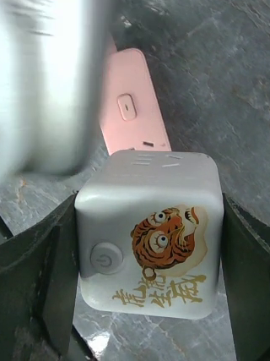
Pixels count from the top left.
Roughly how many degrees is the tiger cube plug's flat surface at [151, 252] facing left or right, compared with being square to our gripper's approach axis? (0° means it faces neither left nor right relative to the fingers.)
7° left
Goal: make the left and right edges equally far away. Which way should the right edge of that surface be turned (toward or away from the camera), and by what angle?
turn it 7° away from the camera
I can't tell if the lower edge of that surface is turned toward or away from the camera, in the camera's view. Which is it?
away from the camera
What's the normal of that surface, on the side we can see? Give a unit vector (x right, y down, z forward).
[-0.16, 0.29, -0.94]
